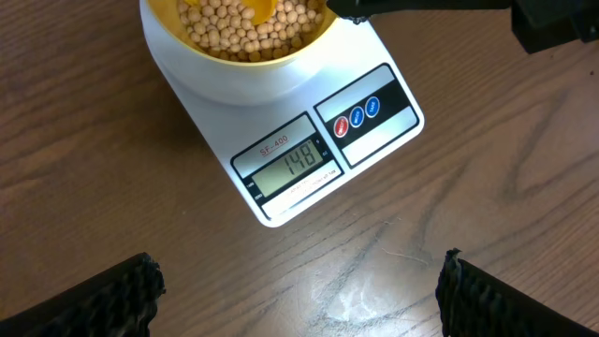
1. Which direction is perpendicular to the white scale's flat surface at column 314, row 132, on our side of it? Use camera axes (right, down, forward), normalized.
x=0.13, y=0.05, z=-0.99
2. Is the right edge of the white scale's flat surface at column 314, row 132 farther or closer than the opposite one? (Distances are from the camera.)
farther
